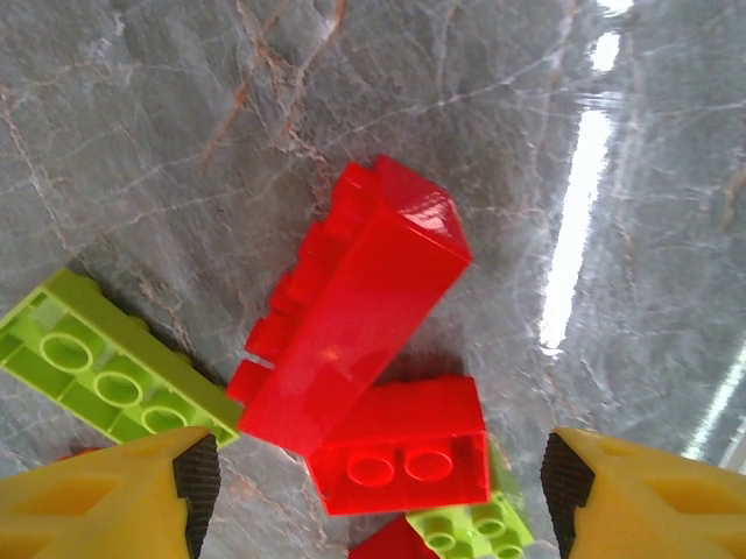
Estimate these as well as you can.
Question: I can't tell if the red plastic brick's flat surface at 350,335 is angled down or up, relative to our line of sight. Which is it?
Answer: down

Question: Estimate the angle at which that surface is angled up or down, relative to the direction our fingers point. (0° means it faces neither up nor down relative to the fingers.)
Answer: 6 deg down

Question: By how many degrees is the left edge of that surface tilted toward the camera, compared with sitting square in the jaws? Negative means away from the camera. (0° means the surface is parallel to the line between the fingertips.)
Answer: 1

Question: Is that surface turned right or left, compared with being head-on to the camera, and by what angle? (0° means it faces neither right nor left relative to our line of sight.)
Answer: 3 deg left

